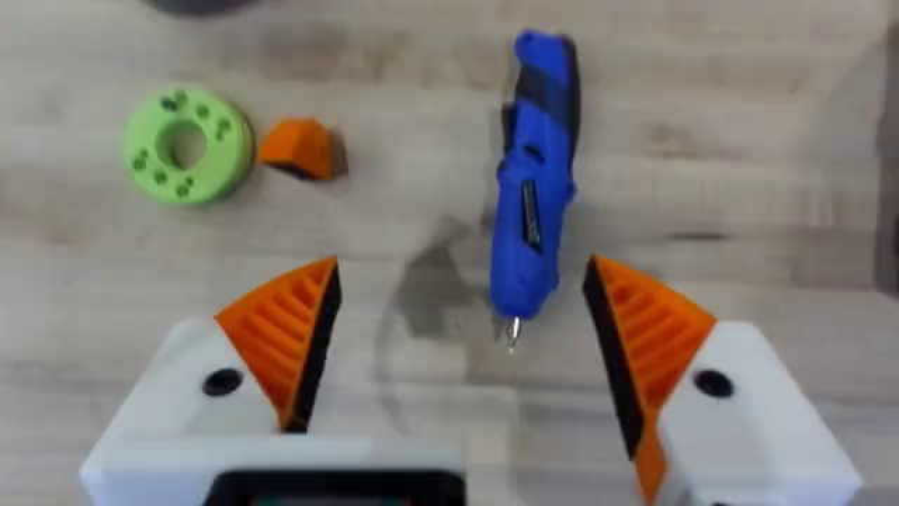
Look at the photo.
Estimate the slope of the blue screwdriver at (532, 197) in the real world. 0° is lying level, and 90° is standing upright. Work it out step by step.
Ends: upper (554, 32); lower (512, 352)
Axis, lower to upper (right, down, forward): (0.14, -0.99, 0.05)
Up: (-0.04, -0.01, -1.00)
Result: 3 deg
